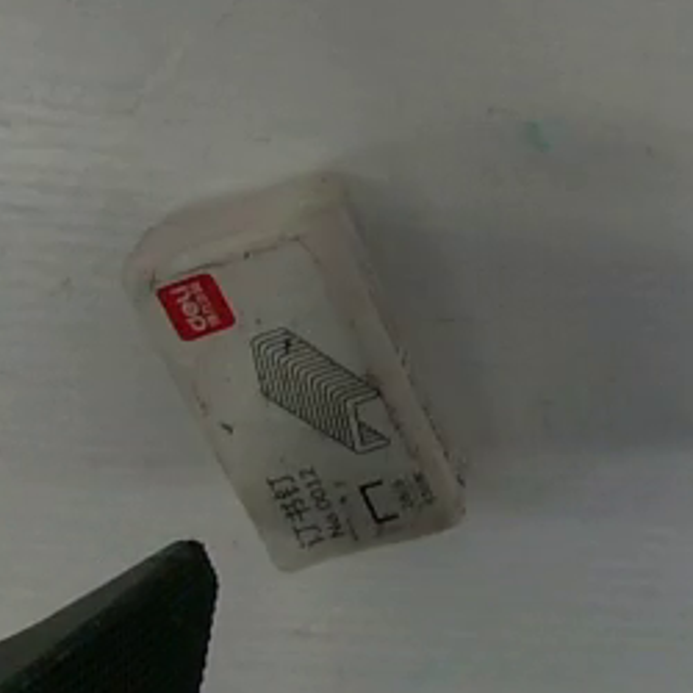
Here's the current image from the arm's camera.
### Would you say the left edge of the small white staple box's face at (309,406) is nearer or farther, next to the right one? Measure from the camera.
farther

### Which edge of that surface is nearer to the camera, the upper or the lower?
the upper edge

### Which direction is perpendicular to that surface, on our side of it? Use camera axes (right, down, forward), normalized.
(-0.10, 0.41, -0.90)

